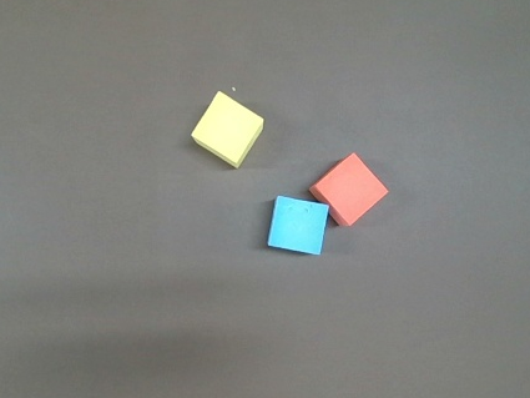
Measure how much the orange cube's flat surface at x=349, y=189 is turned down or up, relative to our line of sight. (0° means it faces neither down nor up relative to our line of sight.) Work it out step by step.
Normal (right, down, forward): (0.01, -0.04, -1.00)
Result: 3 degrees up
